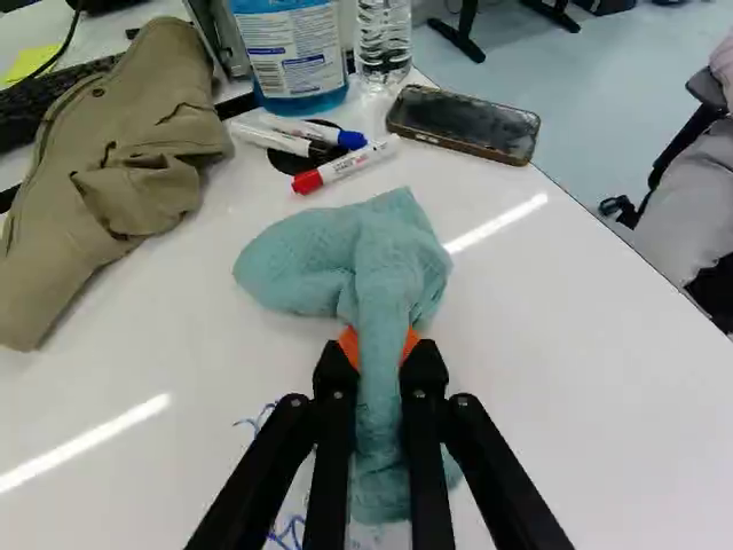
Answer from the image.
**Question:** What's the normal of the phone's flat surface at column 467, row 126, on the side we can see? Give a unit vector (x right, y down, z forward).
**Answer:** x=-0.04, y=-0.44, z=-0.90

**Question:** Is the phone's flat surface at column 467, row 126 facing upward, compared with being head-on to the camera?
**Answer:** Yep

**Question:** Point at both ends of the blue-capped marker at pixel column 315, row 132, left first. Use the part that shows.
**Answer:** column 258, row 119 and column 367, row 143

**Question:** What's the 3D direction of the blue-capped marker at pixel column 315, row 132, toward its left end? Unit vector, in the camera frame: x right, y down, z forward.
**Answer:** x=-0.95, y=-0.27, z=0.17

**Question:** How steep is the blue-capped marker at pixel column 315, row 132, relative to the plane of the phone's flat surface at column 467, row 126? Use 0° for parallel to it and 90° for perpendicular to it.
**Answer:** 0 degrees

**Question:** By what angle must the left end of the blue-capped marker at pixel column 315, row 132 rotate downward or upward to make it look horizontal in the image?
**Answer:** Turn it downward by 12 degrees

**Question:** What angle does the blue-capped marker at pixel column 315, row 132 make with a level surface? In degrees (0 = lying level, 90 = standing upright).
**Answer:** 1 degree

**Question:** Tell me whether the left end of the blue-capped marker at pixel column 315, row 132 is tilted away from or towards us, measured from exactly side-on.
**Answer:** Away from us

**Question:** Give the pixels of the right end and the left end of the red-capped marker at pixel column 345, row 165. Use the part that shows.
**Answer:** column 399, row 141 and column 293, row 189

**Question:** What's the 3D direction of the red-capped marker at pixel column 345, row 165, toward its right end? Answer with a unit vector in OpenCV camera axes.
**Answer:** x=0.86, y=-0.48, z=0.18

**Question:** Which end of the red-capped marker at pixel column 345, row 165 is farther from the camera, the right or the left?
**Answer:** The right end

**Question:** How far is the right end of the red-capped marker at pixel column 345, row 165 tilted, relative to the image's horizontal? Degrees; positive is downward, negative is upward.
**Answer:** -24

